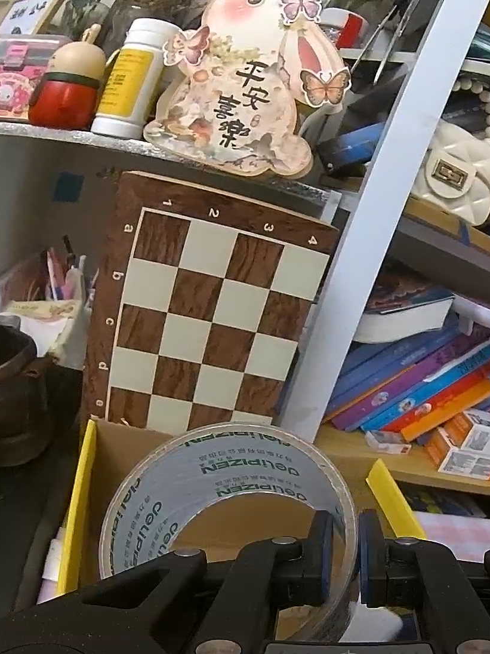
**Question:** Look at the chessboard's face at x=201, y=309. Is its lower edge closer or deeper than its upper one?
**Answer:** Deeper

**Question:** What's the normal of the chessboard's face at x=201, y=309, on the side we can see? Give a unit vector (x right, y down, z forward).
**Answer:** (0.04, 0.34, -0.94)

